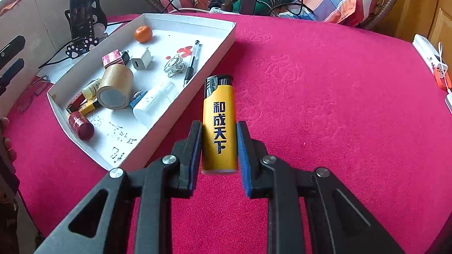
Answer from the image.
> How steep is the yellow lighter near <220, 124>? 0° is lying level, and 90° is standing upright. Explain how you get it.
Ends: upper <219, 74>; lower <220, 174>
Axis, lower to upper (right, down, forward): (-0.02, -0.93, 0.36)
Up: (-0.06, -0.51, -0.86)
Result: 10°
